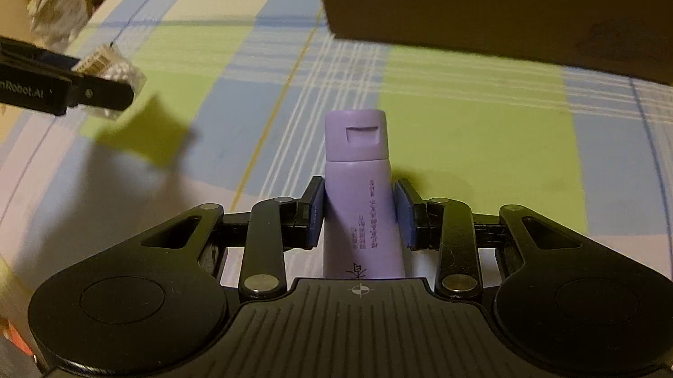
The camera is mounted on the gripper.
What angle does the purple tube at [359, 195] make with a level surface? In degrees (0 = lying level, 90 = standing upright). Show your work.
Ends: upper [354, 109]; lower [364, 281]
Axis, lower to upper (right, down, forward): x=-0.04, y=-1.00, z=0.08
Up: x=-0.16, y=-0.41, z=-0.90
Result: 20°
